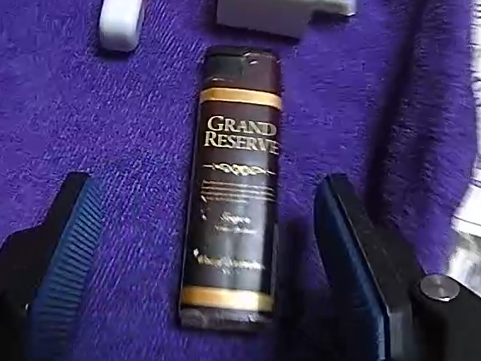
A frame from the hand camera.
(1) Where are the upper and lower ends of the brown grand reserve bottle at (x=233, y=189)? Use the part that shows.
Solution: (x=235, y=47) and (x=229, y=330)
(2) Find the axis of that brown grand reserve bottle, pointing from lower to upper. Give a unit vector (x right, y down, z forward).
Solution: (0.01, -0.95, 0.33)
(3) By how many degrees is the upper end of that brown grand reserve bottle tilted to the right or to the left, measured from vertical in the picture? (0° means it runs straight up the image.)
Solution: 1° to the right
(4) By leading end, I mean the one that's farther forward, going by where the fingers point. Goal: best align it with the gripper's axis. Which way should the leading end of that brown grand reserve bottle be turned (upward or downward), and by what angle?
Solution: turn it 42° downward
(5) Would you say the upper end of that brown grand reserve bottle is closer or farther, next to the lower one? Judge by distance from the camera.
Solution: farther
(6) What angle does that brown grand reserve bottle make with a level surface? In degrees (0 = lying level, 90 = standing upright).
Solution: 1°
